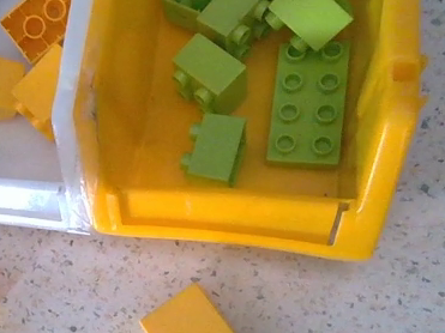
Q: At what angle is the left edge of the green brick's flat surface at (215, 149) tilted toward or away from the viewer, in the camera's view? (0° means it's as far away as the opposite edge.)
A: 2 deg away.
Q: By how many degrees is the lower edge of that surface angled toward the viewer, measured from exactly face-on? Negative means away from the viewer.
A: 20
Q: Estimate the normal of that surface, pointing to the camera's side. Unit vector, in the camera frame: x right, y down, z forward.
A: x=-0.02, y=-0.31, z=-0.95
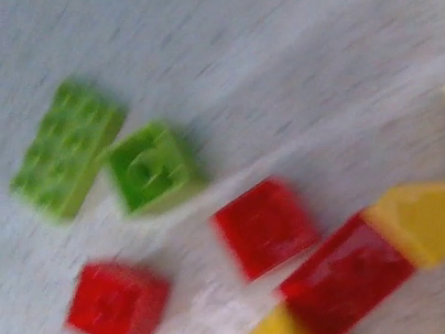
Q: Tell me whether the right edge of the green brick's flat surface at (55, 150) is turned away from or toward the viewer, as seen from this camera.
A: Toward.
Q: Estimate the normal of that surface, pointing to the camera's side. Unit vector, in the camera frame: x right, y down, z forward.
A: x=-0.37, y=-0.07, z=-0.92
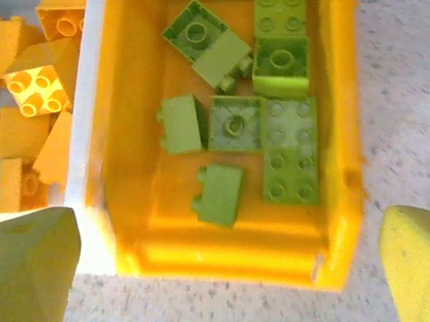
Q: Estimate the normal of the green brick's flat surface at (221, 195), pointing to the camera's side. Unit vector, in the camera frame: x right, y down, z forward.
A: x=-0.12, y=-0.03, z=-0.99
